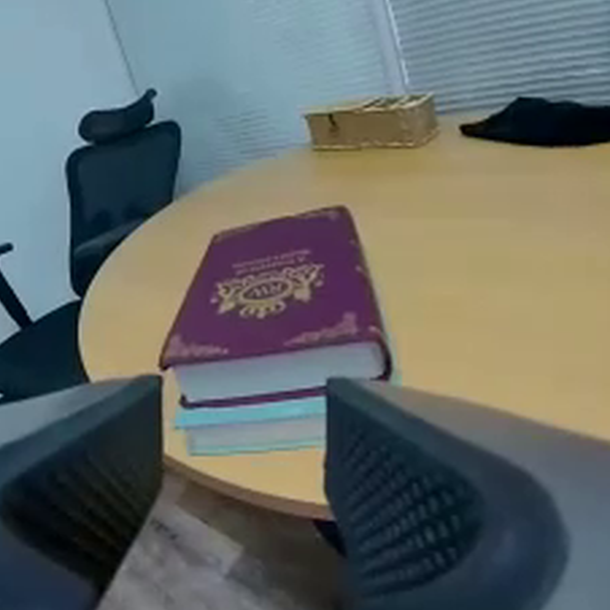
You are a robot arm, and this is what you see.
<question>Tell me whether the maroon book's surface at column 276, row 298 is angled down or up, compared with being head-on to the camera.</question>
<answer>Up.</answer>
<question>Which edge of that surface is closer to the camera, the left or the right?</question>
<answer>The right edge.</answer>
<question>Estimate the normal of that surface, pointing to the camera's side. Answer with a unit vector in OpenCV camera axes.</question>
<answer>x=-0.22, y=-0.78, z=-0.58</answer>
